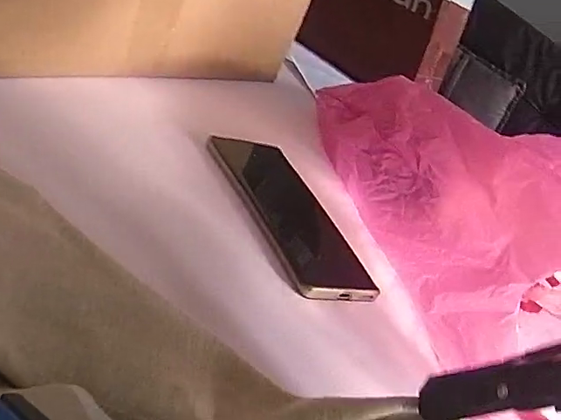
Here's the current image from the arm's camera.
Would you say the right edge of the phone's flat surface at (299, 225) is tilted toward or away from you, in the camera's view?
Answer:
Away
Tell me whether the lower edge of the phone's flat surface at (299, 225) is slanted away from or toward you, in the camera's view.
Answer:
Toward
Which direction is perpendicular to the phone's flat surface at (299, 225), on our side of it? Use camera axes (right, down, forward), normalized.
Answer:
x=0.44, y=-0.78, z=-0.45
